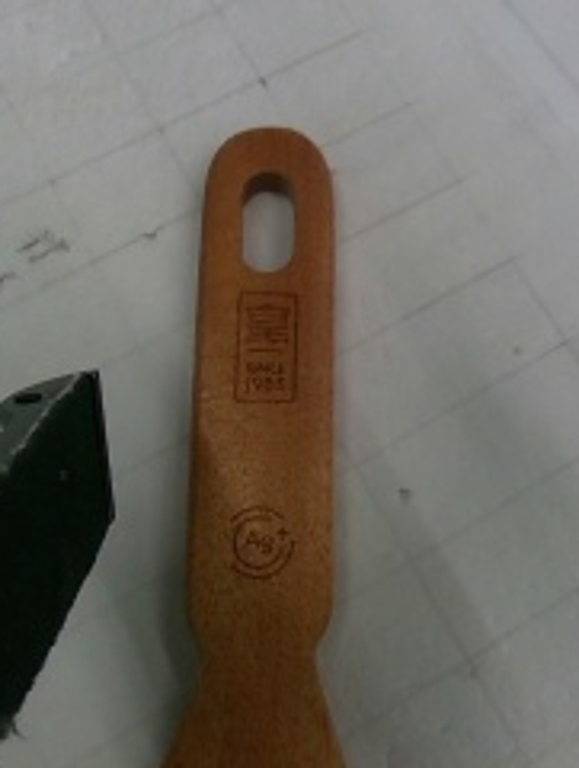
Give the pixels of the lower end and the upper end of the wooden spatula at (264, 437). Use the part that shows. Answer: (259, 766) and (270, 129)
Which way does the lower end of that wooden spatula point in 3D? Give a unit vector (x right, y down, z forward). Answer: x=-0.01, y=0.97, z=-0.25
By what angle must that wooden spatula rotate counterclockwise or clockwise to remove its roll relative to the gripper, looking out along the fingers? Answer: 0°.
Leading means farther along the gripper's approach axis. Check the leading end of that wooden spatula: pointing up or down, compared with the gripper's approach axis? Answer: Up.
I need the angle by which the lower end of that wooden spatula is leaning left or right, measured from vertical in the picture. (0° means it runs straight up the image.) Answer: 1° left.
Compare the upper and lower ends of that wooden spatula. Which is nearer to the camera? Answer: Lower.
